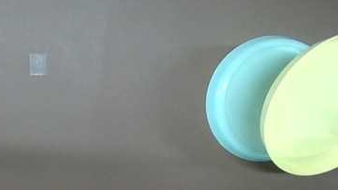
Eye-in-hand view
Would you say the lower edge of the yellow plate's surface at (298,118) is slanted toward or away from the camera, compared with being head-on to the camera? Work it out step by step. Normal (right, down, forward): [0.32, 0.13, -0.94]
Result: Away.
